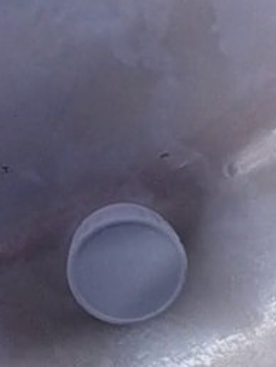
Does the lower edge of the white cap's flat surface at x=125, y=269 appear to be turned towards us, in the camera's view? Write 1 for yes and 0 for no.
0
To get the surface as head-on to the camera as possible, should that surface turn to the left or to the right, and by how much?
turn it left by 5°
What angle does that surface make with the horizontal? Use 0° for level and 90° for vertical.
3°
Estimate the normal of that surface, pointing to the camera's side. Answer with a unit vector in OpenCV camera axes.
x=0.11, y=0.17, z=-0.98
